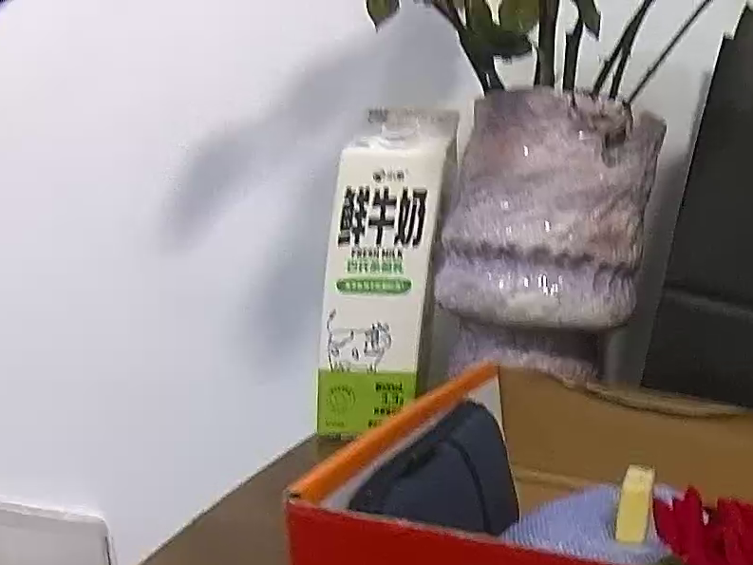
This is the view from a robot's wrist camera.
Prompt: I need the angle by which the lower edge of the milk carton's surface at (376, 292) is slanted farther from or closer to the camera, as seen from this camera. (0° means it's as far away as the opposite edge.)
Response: farther from the camera by 5°

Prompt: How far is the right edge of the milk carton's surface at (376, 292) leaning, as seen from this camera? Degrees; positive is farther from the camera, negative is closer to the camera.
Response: -12

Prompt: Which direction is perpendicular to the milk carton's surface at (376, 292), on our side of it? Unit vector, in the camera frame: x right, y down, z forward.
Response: [-0.21, 0.07, -0.97]

